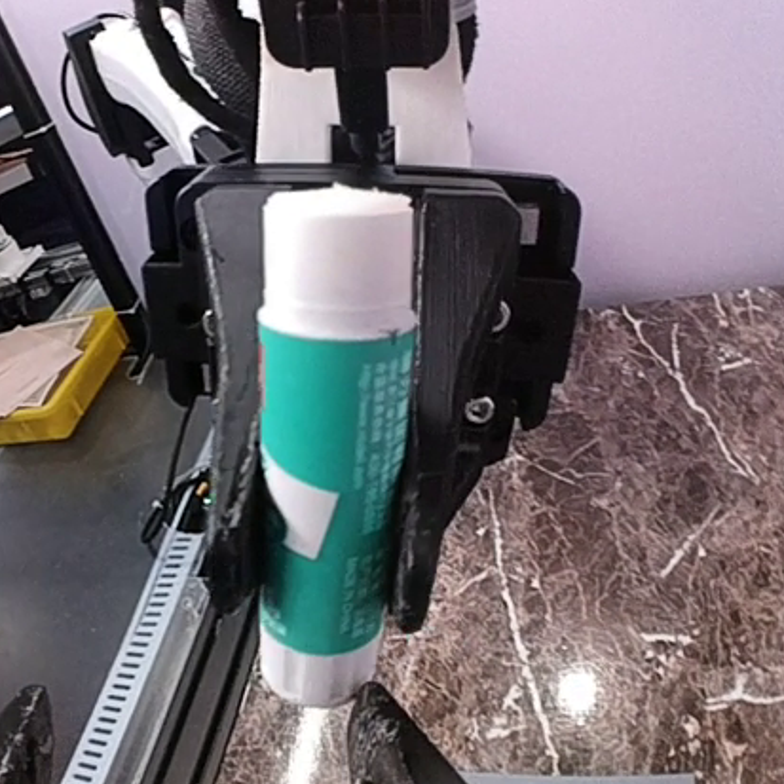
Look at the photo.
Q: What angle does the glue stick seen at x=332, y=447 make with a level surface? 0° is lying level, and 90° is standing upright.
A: 66°
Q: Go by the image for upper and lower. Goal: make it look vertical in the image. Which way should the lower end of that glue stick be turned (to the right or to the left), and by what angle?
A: Turn it right by 3°
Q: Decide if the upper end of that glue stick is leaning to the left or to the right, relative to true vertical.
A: Right
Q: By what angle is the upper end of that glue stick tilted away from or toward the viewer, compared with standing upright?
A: Away by 15°
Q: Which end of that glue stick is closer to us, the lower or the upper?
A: Upper
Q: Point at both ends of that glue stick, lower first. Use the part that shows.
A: x=313, y=706 and x=337, y=186
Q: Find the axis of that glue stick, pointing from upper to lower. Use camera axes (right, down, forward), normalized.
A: x=-0.06, y=0.94, z=0.33
